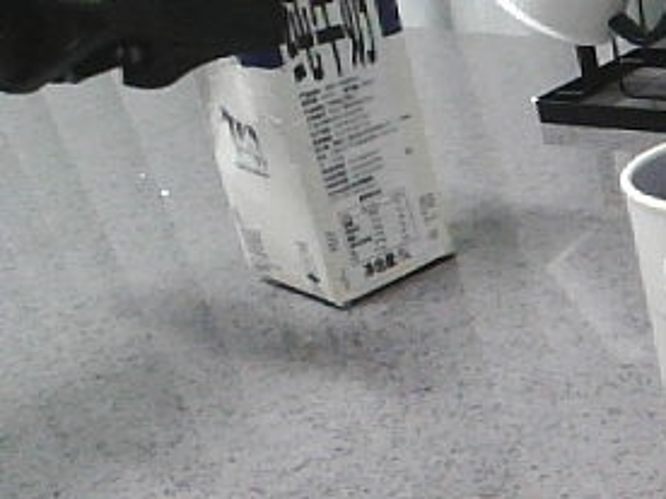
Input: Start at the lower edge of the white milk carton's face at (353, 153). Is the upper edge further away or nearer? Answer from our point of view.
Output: nearer
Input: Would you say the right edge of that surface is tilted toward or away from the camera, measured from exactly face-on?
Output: away from the camera
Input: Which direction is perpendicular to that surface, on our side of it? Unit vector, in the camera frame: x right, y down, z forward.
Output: x=0.55, y=0.28, z=-0.79
